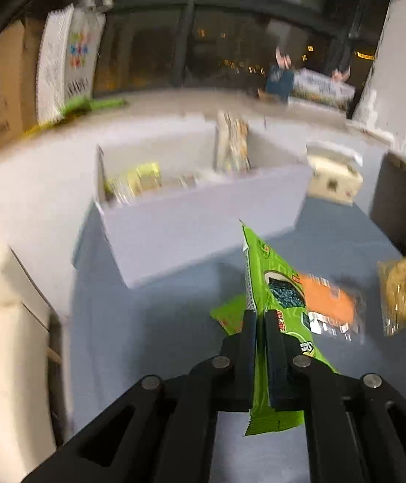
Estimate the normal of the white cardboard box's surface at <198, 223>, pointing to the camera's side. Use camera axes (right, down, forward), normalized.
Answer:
x=0.43, y=0.65, z=-0.63
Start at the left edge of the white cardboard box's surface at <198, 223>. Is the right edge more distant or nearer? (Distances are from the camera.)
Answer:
More distant
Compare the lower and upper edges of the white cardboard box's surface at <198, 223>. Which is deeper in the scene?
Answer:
Lower
